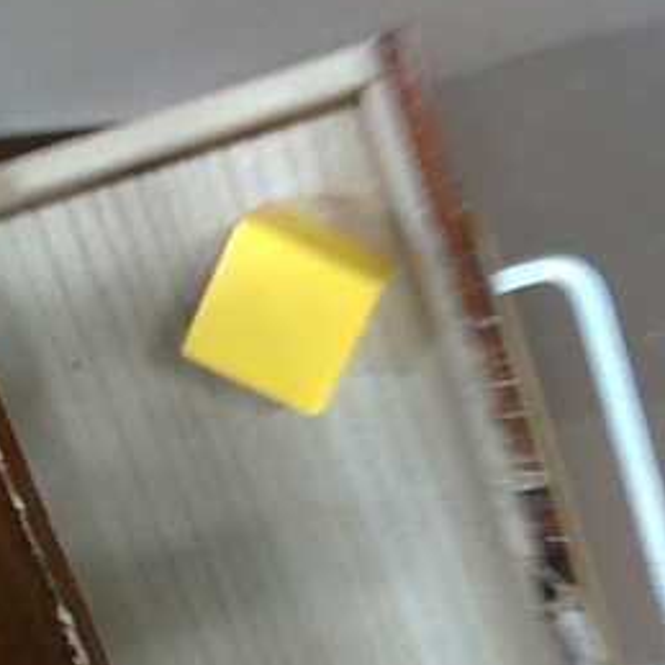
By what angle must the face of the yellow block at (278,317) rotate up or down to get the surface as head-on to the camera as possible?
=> Turn it 20 degrees up
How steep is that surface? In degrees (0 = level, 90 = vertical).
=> 6 degrees
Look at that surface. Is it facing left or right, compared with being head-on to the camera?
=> Left
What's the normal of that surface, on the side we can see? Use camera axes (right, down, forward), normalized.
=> [-0.23, 0.34, -0.91]
